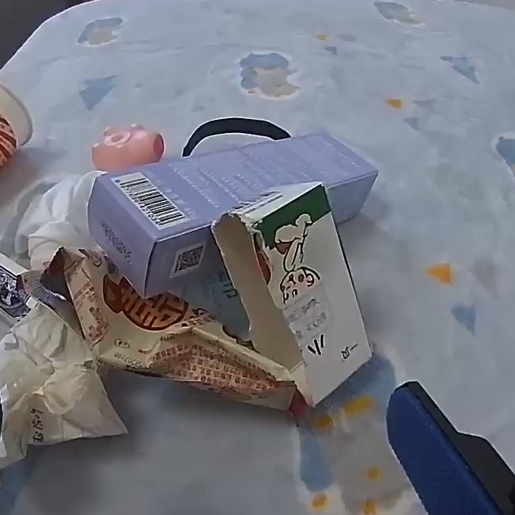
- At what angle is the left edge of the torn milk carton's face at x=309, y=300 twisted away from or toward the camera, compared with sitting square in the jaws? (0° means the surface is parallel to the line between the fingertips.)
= 29° toward
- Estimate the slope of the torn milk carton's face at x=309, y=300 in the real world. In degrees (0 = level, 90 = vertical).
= 55°
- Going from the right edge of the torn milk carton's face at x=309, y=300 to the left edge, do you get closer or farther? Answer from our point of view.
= Closer
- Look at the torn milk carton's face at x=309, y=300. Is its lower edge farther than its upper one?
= Yes
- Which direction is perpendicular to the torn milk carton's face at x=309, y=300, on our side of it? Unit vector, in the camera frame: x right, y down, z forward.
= (0.59, 0.07, -0.80)
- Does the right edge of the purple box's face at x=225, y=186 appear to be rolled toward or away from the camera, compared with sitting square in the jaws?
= Away
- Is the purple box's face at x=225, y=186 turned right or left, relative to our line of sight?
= Right
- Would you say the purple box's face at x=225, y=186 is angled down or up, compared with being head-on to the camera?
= Up
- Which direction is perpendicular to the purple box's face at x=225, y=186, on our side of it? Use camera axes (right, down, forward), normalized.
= (0.30, -0.72, -0.62)
